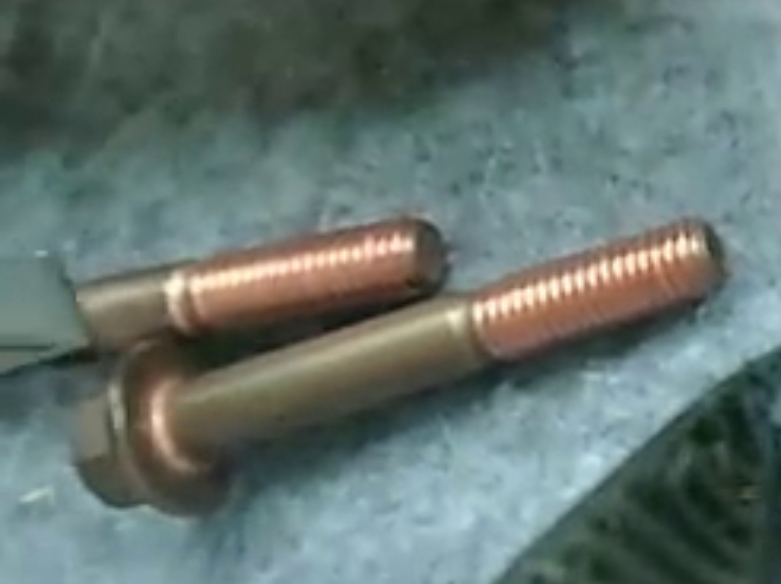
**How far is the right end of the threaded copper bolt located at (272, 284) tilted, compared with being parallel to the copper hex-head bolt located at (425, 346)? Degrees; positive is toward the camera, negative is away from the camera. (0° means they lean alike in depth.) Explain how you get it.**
Ends: right (446, 254); left (81, 317)
Axis, left to right (right, down, forward): x=0.88, y=-0.14, z=-0.45
Other ends: right (722, 246); left (74, 463)
Other axis, left to right: x=0.84, y=-0.29, z=-0.46
Result: 0

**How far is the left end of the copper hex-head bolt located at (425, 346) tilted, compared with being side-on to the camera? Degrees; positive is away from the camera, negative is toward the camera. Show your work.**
Ends: left (74, 463); right (722, 246)
Axis, right to left (right, down, forward): x=-0.84, y=0.29, z=0.46
Result: 28

